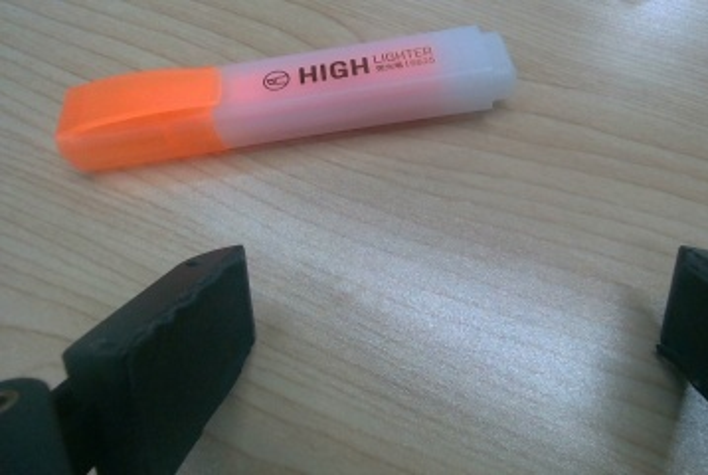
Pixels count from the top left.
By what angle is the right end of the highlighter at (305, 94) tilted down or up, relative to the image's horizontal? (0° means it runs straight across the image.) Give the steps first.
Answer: Ends: right (514, 61); left (53, 134)
Result: up by 9 degrees
